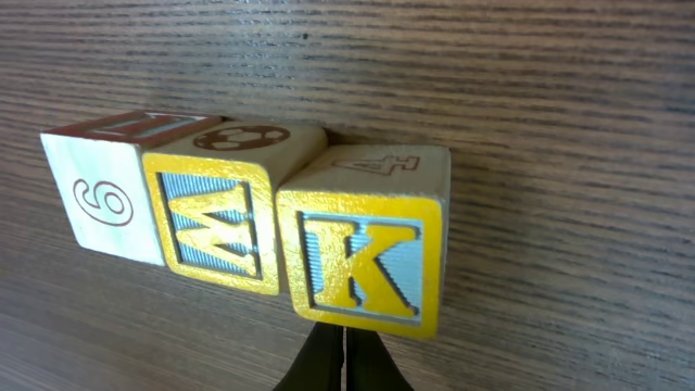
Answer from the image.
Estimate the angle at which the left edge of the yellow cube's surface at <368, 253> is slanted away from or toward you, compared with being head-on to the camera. 15 deg away
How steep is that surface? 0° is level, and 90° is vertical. 2 deg
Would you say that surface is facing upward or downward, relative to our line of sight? Down
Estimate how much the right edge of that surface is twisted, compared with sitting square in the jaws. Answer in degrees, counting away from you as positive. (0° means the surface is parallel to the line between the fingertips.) -16
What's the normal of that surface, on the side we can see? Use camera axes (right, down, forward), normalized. [-0.27, 0.37, -0.89]
